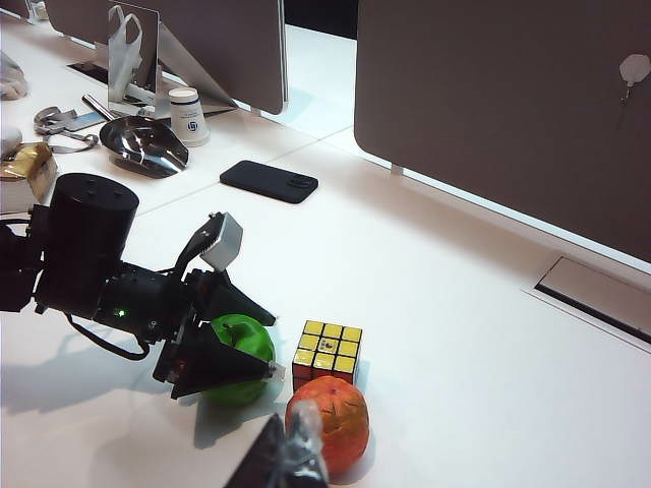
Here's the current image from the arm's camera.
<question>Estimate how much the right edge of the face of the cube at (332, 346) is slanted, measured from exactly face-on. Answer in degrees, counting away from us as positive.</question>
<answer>1</answer>
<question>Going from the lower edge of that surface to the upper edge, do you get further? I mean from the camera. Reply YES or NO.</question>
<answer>YES</answer>
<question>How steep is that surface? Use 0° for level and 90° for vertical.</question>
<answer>0°</answer>
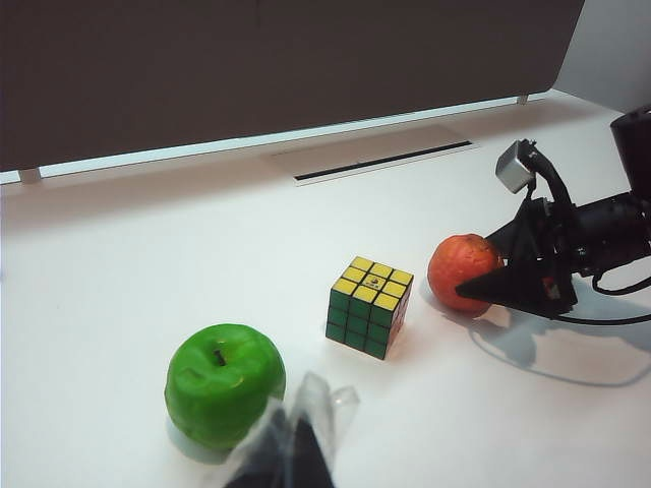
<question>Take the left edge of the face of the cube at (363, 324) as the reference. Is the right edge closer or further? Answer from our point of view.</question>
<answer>closer</answer>
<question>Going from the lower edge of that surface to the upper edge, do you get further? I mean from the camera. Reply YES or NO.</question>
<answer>NO</answer>
